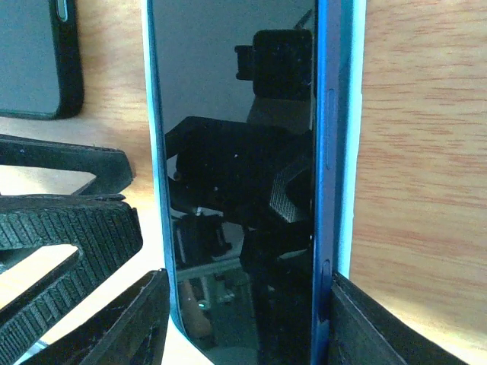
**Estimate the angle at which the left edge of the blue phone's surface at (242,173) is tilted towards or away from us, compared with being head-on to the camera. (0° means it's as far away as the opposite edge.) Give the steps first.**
Normal (right, down, forward): (-0.56, 0.17, -0.81)
Result: 35 degrees away

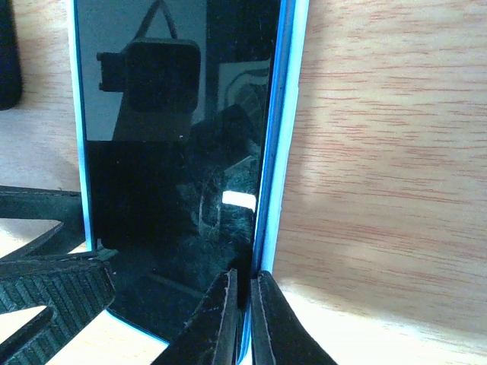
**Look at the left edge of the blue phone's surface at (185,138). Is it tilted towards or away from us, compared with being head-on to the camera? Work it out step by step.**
Normal (right, down, forward): (-0.37, 0.26, -0.89)
Result: away

